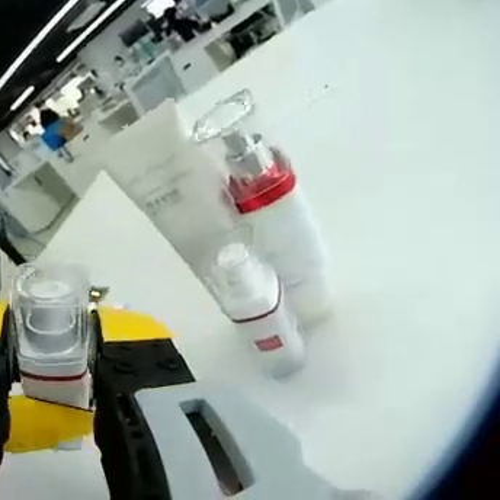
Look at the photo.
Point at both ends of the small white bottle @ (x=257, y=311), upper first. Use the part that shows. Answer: (x=219, y=248) and (x=291, y=374)
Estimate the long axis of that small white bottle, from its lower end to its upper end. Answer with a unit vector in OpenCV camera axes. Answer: (-0.44, -0.69, -0.57)
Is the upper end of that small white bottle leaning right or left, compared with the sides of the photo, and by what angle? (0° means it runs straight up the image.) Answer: 30 deg left
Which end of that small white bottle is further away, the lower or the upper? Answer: lower
